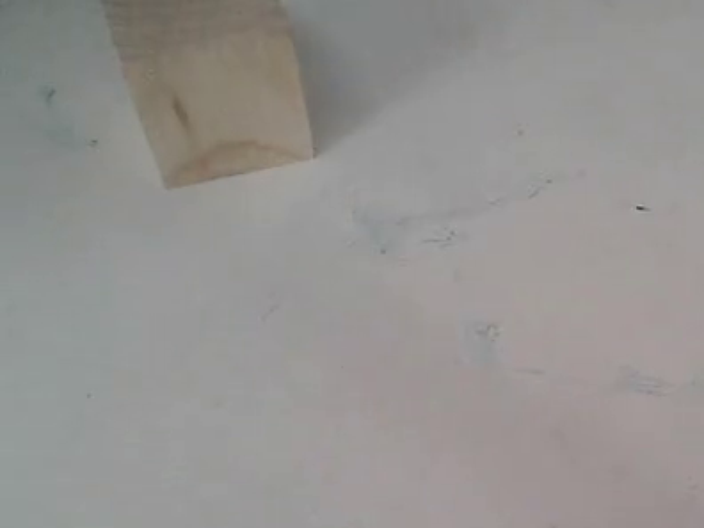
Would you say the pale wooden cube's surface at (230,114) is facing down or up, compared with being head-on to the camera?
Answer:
Down.
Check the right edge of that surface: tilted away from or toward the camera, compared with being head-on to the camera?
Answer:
Away from the camera.
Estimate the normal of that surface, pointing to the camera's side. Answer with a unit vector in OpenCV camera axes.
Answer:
(0.37, 0.73, -0.57)
